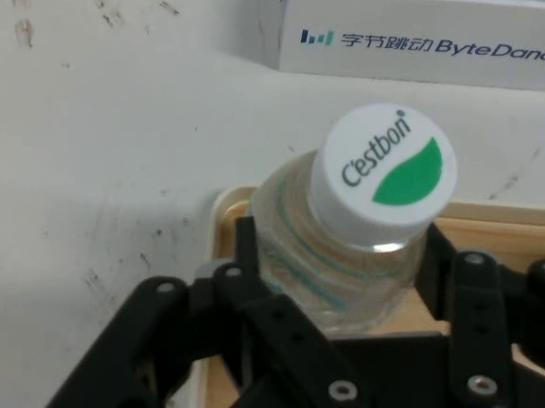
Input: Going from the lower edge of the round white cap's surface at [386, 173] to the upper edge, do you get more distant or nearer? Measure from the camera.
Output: more distant
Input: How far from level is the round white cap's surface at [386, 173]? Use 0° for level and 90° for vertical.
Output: 2°
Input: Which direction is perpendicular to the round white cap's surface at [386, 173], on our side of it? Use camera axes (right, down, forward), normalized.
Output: x=0.05, y=-0.32, z=-0.95
